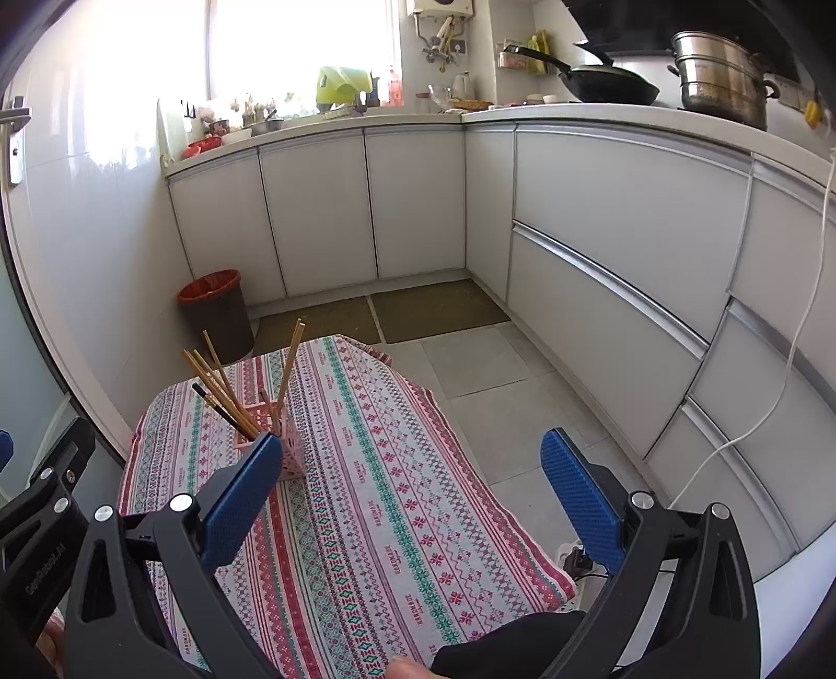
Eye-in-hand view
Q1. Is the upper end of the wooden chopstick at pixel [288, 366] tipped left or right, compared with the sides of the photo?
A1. Right

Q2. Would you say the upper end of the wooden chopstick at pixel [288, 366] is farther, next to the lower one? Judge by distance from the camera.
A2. No

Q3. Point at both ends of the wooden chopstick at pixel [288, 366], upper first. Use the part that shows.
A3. [302, 319] and [277, 414]

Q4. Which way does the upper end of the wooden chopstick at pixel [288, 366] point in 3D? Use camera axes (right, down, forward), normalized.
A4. [0.37, -0.91, -0.20]

